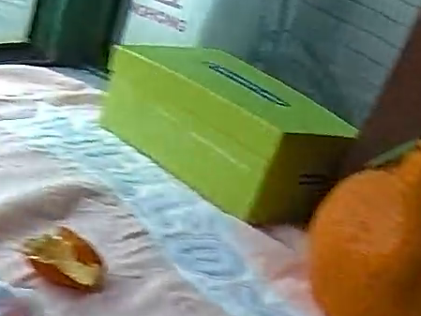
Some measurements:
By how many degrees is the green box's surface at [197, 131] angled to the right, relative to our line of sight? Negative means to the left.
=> -45
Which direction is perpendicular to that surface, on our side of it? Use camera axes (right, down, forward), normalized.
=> [-0.69, 0.03, -0.72]
